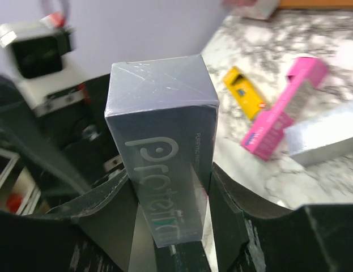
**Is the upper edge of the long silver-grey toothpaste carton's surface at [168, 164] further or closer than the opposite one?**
Closer.

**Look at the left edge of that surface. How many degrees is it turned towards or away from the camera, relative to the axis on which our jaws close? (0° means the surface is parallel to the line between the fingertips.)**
6° towards the camera.

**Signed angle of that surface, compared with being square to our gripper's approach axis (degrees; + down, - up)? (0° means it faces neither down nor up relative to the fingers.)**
-2

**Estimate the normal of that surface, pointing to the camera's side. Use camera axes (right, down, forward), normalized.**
x=0.10, y=0.74, z=-0.67

